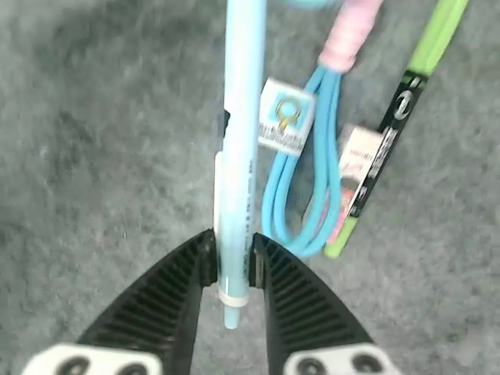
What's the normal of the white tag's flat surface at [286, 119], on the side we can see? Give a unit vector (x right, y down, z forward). (0.01, 0.31, -0.95)
